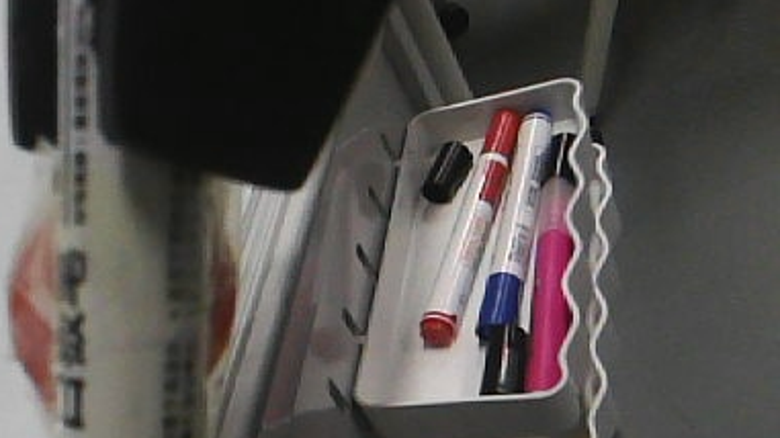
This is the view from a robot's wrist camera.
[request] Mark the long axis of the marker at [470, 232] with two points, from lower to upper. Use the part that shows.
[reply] [432, 348] and [511, 110]
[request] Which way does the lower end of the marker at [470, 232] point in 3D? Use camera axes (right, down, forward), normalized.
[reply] [-0.25, 0.69, -0.68]
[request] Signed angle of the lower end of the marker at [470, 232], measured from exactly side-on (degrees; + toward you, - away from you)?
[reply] 44
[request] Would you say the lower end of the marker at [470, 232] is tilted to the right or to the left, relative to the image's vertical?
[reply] Left.
